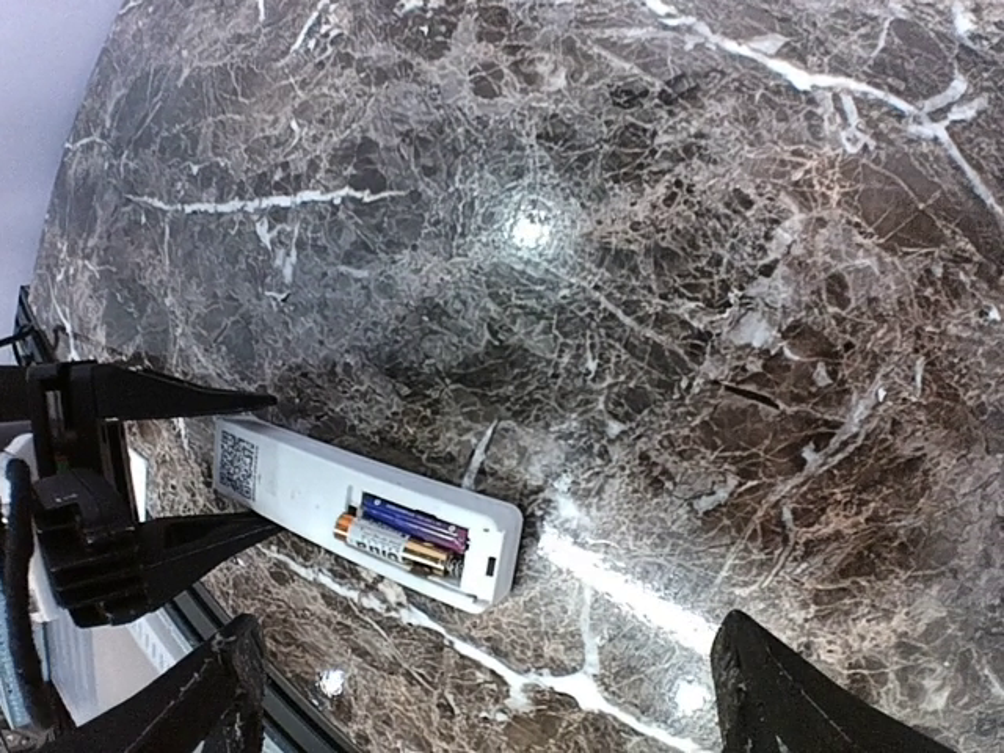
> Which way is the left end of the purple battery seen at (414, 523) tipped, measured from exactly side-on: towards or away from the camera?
away from the camera
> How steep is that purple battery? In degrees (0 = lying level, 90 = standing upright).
2 deg
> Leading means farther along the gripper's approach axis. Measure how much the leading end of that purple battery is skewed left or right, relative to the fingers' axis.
left by 62 deg
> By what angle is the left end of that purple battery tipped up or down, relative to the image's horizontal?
up by 20 deg
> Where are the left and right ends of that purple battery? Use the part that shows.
(359, 503) and (469, 543)
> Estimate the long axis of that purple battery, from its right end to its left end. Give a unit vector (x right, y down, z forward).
[-0.90, -0.17, 0.41]
